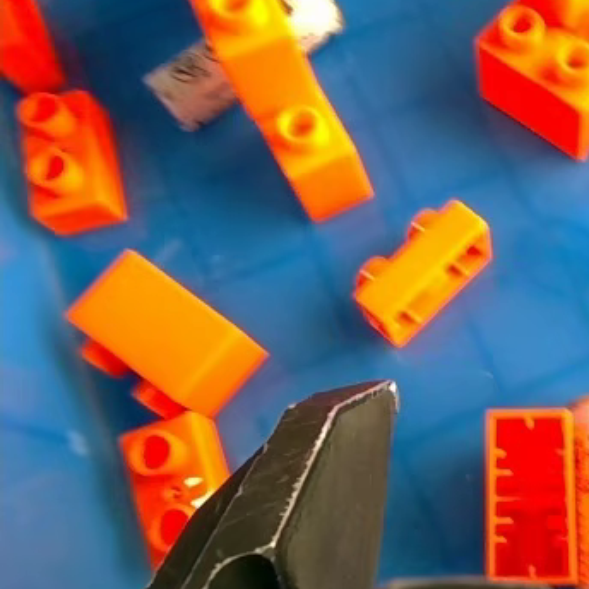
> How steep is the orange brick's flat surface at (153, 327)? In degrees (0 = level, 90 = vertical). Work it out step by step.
Normal (right, down, forward): (-0.29, -0.37, -0.88)
Up: (-0.29, -0.43, -0.85)
Result: 4 degrees
